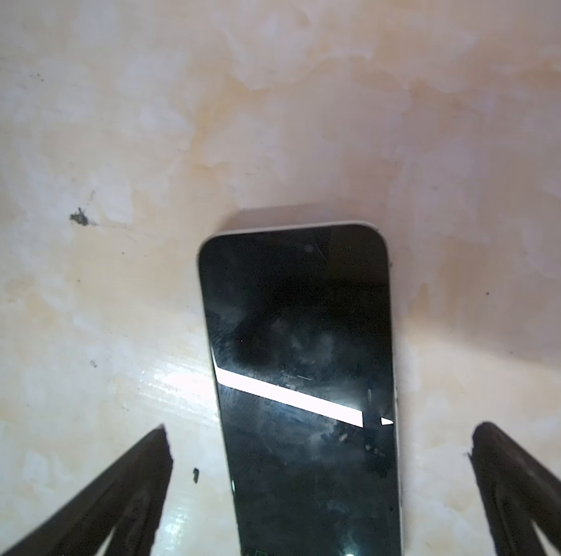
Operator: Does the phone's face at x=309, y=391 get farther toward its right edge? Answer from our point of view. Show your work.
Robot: Normal (right, down, forward): x=-0.22, y=0.24, z=-0.95
Result: No.
